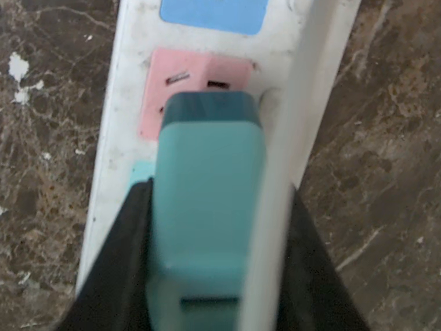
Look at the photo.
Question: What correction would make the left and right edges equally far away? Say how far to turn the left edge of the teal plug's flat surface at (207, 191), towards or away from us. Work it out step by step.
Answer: Normal (right, down, forward): x=0.03, y=-0.56, z=-0.83
Result: 0°

